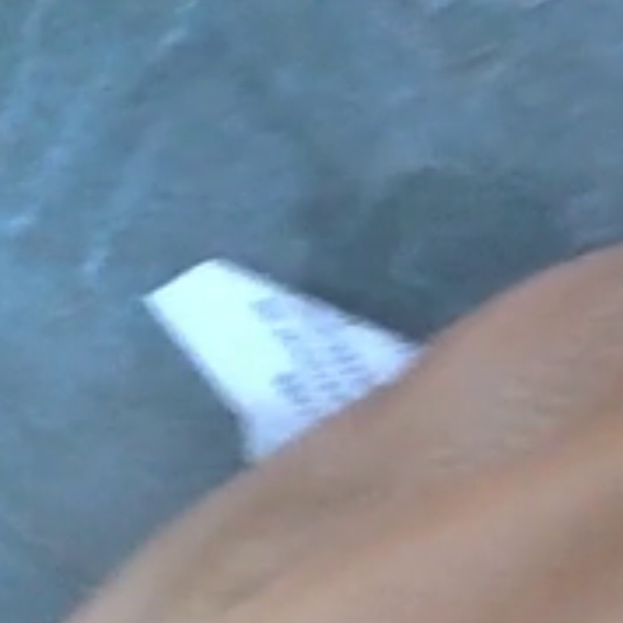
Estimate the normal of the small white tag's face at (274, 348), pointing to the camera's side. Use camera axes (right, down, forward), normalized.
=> (-0.10, 0.04, -0.99)
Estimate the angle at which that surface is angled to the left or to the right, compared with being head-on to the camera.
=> 7° left.
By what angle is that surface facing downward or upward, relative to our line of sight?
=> 4° down.
